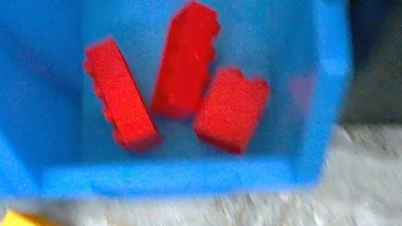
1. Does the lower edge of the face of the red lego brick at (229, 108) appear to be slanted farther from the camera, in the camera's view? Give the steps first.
Normal (right, down, forward): x=-0.07, y=-0.29, z=-0.95
Result: No
